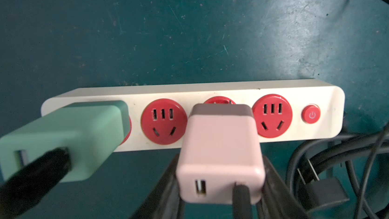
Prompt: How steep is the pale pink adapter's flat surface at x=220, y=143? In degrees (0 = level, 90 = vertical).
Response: 72°

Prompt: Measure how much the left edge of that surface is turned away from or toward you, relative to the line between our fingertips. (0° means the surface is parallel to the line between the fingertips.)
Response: toward me by 2°

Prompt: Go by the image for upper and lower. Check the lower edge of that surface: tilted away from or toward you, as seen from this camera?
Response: toward me

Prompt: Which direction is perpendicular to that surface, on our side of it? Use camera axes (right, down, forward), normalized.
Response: (-0.07, -0.78, -0.62)

